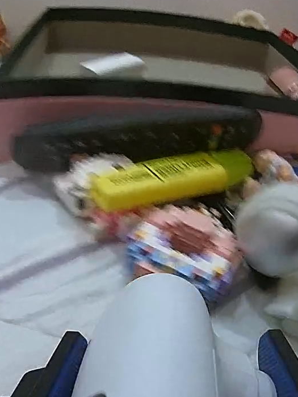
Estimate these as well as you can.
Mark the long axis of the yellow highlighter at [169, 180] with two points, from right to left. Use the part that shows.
[253, 166] and [85, 197]
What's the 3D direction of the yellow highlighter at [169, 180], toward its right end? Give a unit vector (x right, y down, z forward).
(0.86, -0.18, 0.48)
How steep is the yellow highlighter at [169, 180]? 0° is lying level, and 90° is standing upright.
5°
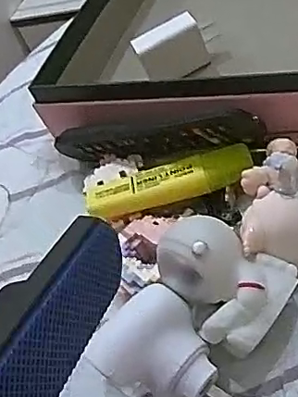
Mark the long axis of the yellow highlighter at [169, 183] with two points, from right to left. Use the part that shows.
[253, 159] and [85, 207]
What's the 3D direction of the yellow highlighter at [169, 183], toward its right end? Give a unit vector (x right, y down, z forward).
(0.95, -0.28, -0.13)
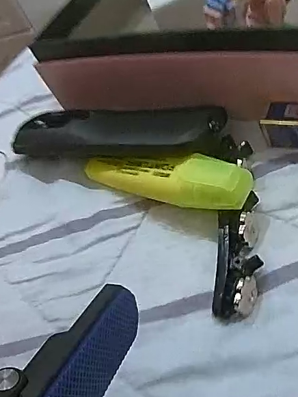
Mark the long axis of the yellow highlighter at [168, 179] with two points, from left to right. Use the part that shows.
[85, 168] and [252, 189]
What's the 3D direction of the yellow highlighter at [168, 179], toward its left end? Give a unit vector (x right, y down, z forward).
(-0.74, -0.12, 0.67)
